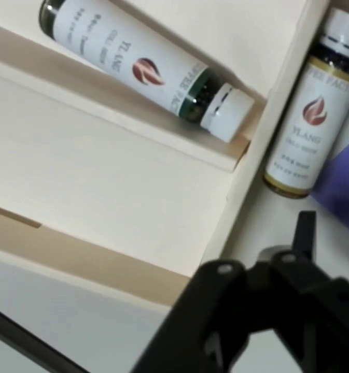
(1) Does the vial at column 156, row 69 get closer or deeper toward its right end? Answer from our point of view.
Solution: Closer.
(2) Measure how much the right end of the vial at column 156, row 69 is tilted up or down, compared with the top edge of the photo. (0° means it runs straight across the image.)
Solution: 31° down.
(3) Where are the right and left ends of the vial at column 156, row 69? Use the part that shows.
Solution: column 243, row 121 and column 43, row 1
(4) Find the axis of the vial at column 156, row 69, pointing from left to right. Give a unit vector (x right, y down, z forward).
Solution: x=0.87, y=0.49, z=-0.08
